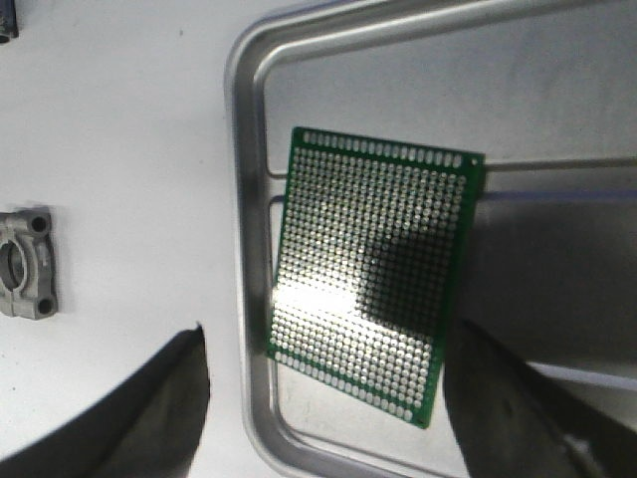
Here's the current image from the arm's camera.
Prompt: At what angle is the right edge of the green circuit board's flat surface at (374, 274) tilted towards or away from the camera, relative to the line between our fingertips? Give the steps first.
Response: Normal (right, down, forward): x=-0.54, y=0.12, z=-0.83
Line between the fingertips: x=1.00, y=-0.02, z=-0.01
Result: towards the camera by 32 deg

